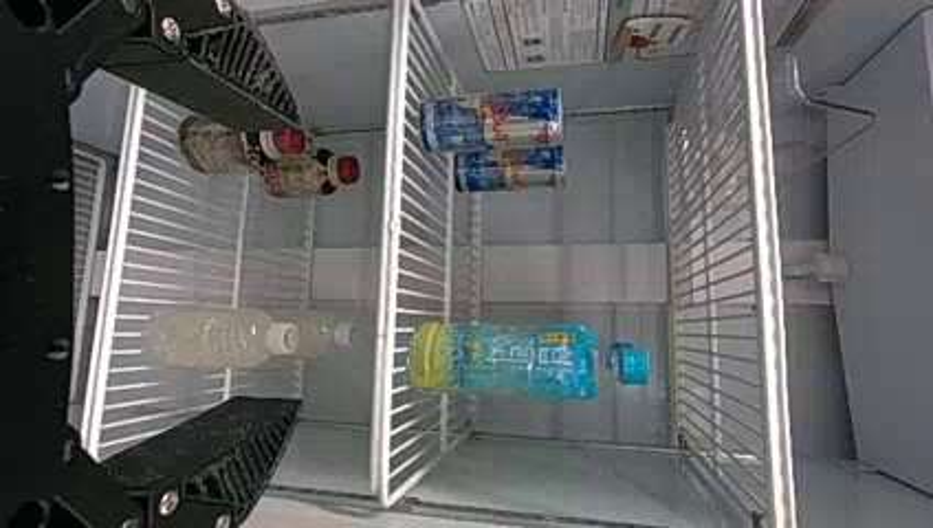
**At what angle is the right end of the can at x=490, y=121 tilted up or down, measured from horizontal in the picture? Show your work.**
Ends: right x=561, y=115; left x=420, y=128
Result: 5° up.

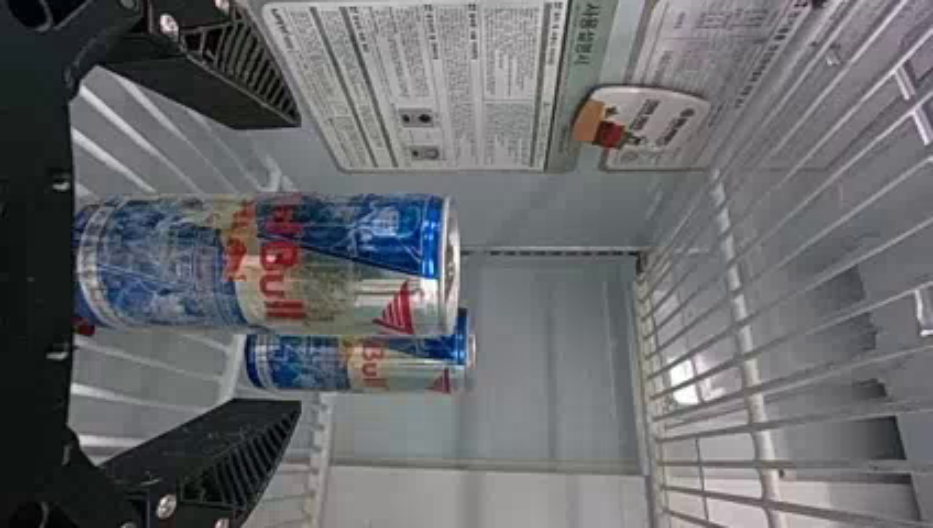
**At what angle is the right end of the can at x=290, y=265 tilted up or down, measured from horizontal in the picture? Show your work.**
Ends: right x=459, y=275; left x=73, y=253
Result: 3° down.

